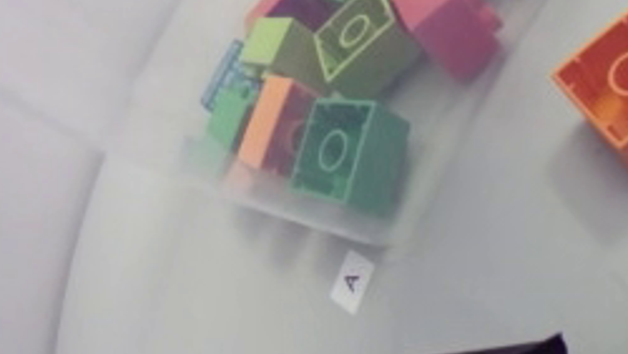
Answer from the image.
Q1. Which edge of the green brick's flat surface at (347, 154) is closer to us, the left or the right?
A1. The left edge.

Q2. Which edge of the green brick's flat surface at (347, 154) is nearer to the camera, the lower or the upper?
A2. The upper edge.

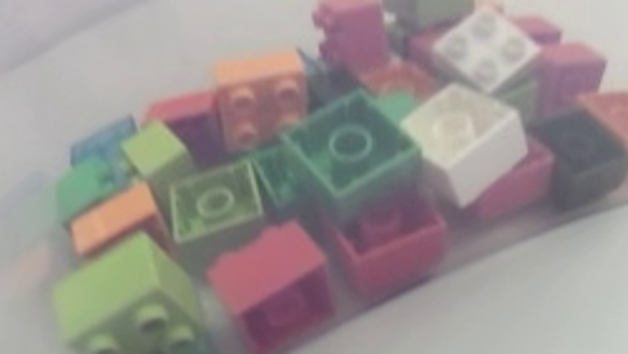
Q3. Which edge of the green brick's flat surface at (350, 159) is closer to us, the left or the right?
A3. The left edge.

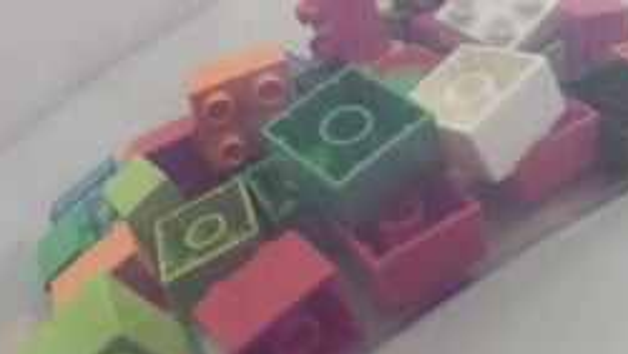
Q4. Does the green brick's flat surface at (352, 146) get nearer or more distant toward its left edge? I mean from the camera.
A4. Nearer.

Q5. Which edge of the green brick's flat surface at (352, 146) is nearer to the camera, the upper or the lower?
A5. The upper edge.

